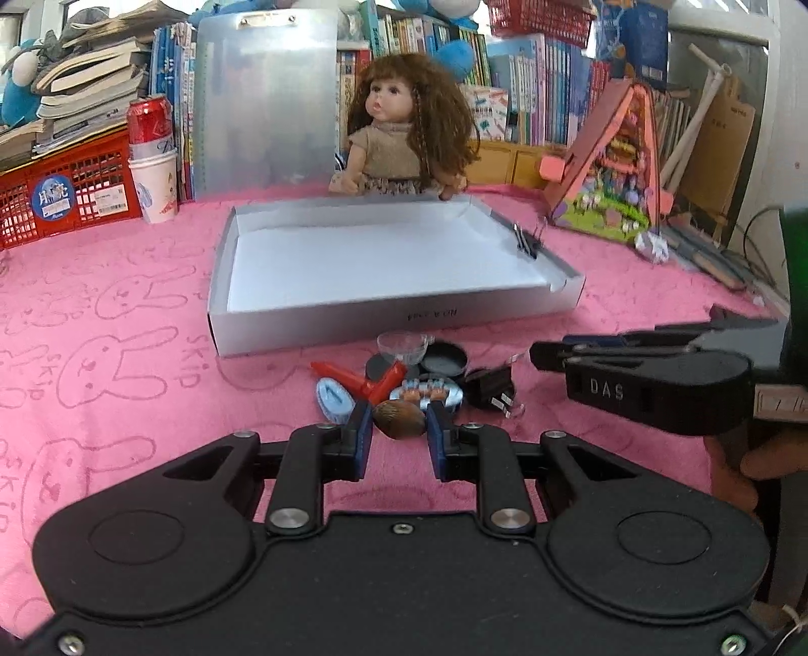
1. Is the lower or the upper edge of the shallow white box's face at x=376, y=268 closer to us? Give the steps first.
Normal (right, down, forward): [0.08, -0.79, -0.61]
Result: The lower edge
